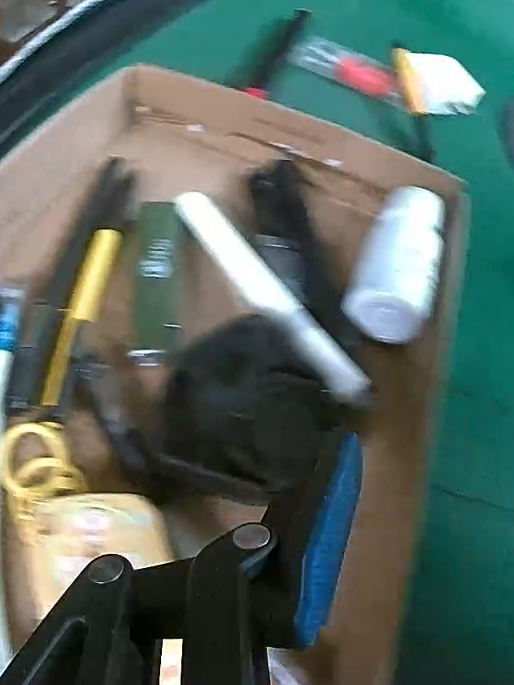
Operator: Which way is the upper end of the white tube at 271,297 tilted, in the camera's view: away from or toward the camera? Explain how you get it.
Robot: Ends: upper 181,192; lower 366,399
Axis, lower to upper (right, down, forward): [-0.58, -0.67, 0.46]
Result: Away
